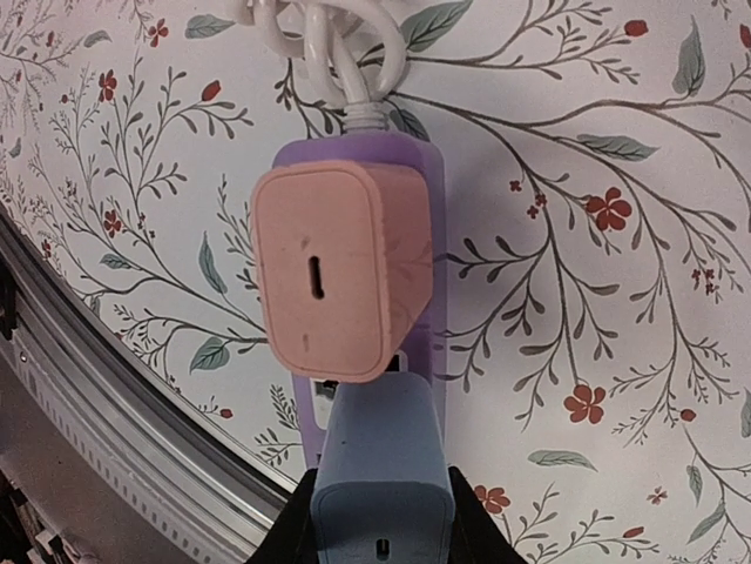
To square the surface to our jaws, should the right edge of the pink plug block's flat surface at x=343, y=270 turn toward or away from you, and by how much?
Turn it 16 degrees away from me
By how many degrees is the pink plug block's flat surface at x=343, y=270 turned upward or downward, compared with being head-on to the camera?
13 degrees down
